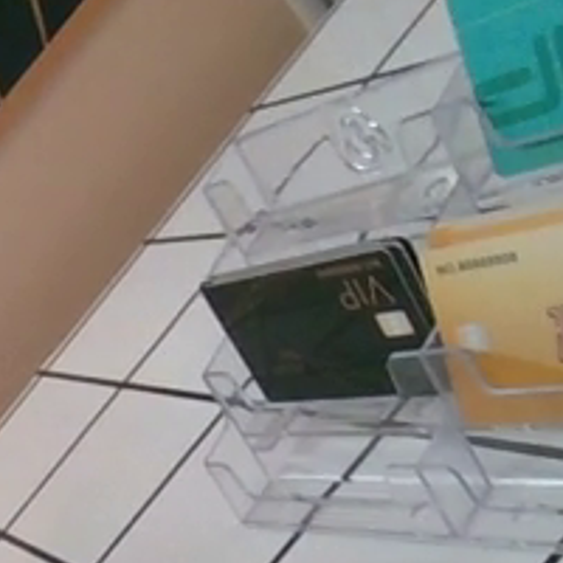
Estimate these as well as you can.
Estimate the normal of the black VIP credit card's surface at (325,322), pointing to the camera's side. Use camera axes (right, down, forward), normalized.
(-0.61, 0.45, -0.65)
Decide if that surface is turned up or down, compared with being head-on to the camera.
down
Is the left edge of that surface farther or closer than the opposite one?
farther
